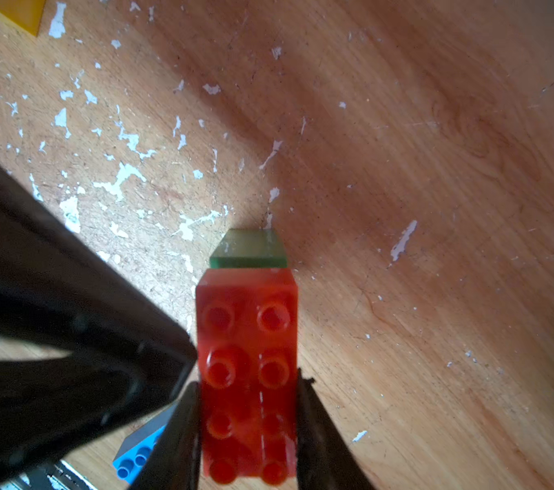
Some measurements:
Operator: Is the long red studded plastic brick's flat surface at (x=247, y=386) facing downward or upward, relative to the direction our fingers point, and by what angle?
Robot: 22° upward
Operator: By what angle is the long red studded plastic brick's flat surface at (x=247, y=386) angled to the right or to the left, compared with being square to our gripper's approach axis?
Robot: 1° to the left
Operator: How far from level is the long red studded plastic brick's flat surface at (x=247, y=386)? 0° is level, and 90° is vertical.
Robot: 4°
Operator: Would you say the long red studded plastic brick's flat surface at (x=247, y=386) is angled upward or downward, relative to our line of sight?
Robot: downward
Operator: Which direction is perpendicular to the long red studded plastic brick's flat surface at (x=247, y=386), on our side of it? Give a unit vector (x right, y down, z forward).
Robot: [0.08, 0.10, -0.99]
